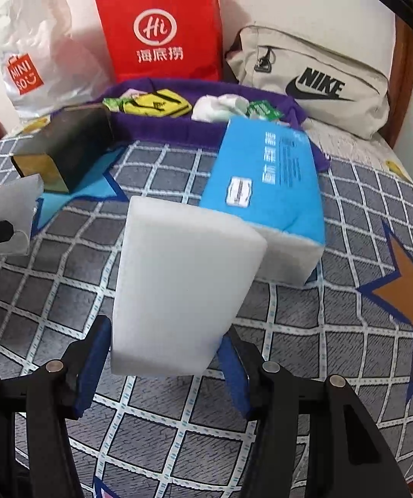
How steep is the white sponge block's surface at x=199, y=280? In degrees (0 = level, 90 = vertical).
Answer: 49 degrees
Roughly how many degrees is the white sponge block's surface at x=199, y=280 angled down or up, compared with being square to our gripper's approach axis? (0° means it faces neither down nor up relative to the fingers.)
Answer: down by 2 degrees
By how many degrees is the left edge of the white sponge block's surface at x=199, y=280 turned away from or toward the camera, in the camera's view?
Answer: toward by 12 degrees
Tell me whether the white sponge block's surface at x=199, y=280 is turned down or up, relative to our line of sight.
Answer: down
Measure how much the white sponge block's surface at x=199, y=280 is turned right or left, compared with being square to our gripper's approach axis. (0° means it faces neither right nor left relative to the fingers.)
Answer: right by 3 degrees
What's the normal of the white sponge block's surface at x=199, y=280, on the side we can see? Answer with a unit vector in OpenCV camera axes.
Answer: x=0.22, y=0.25, z=-0.94
